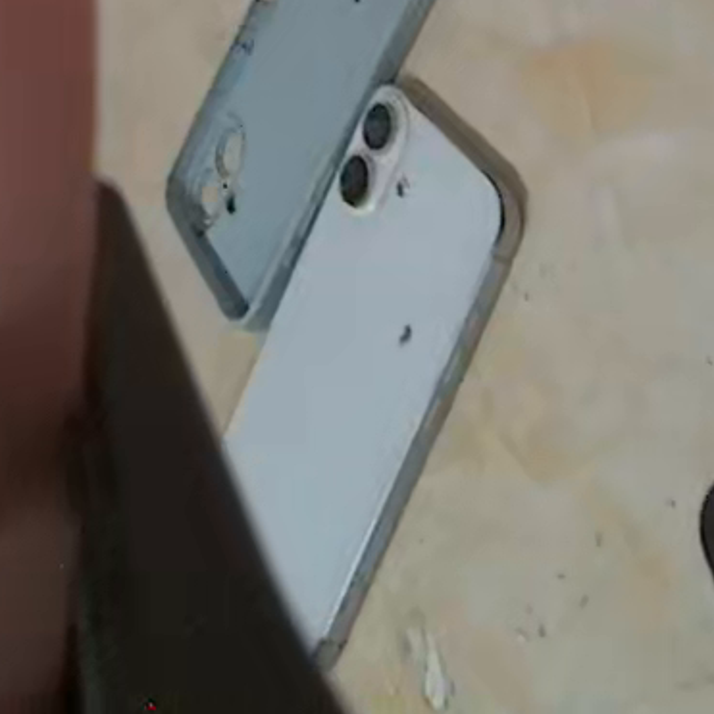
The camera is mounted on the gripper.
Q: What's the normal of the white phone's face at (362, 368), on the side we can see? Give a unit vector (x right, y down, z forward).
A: (-0.75, -0.14, -0.64)
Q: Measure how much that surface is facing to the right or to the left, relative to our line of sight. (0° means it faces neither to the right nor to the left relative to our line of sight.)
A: left by 49°
